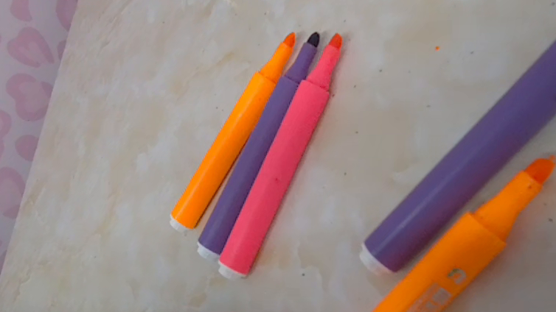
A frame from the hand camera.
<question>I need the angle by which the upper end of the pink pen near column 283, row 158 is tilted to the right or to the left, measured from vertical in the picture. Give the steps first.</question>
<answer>Ends: upper column 341, row 35; lower column 228, row 278
Result: 25 degrees right.</answer>
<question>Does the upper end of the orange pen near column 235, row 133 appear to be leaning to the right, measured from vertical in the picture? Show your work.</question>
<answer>Ends: upper column 293, row 34; lower column 177, row 230
Result: Yes.</answer>
